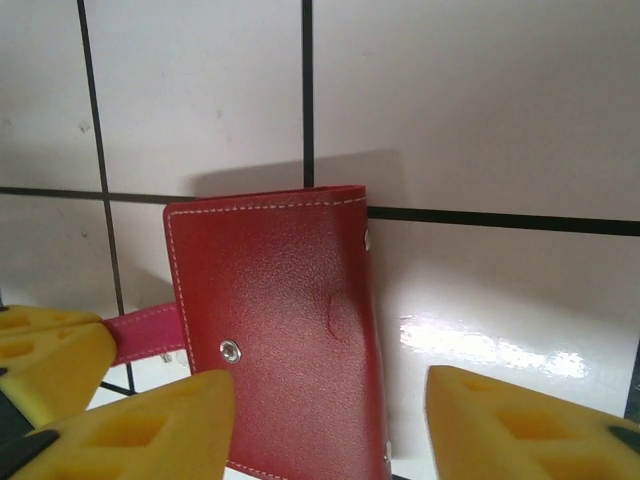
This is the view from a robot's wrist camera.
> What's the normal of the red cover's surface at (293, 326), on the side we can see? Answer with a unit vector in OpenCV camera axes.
(-0.40, 0.21, -0.89)
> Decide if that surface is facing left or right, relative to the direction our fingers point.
Left
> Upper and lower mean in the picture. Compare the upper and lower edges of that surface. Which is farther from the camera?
The lower edge
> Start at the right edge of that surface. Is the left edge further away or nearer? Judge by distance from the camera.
Further away
